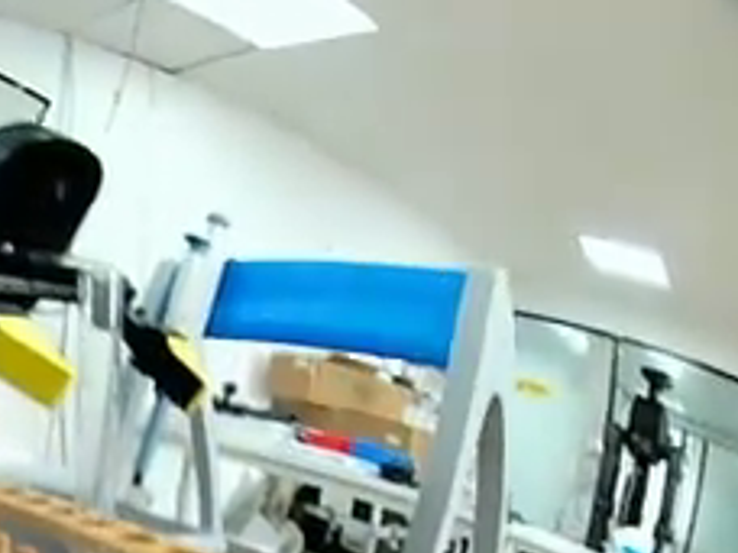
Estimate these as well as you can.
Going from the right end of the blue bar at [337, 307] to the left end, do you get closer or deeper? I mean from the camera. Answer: deeper
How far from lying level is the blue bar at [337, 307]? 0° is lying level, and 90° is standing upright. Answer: 1 deg
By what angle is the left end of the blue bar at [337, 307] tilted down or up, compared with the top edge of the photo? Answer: 6 deg up
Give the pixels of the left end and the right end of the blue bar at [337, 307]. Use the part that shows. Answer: [205, 299] and [467, 326]
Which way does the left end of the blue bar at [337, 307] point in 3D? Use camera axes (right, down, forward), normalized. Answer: (-0.85, 0.00, 0.53)
